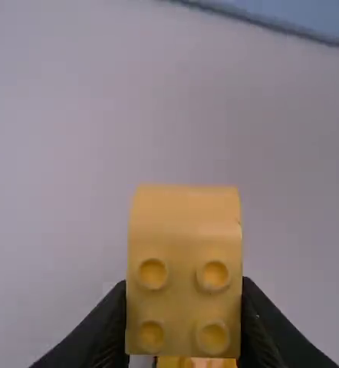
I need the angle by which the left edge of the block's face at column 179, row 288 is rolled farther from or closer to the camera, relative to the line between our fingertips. farther by 4 degrees
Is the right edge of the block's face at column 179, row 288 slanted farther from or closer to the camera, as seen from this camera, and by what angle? closer by 5 degrees
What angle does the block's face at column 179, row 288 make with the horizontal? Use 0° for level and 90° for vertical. 24 degrees
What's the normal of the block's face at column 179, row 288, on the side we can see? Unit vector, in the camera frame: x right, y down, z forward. x=-0.11, y=-0.04, z=-0.99
